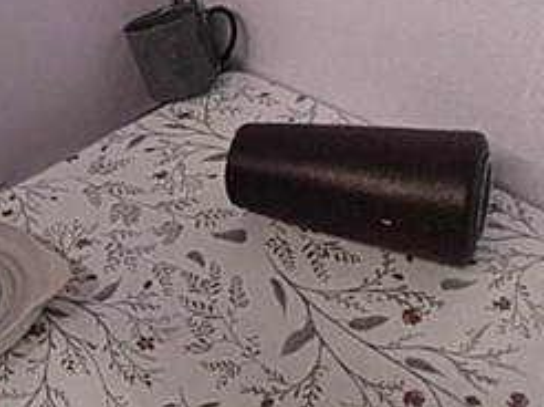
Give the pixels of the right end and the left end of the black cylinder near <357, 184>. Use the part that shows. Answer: <487, 205> and <226, 164>
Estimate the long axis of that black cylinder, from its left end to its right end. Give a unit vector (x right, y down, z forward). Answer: [0.89, 0.16, -0.43]
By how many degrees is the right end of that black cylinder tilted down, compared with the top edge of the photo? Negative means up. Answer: 9
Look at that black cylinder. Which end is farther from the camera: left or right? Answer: left
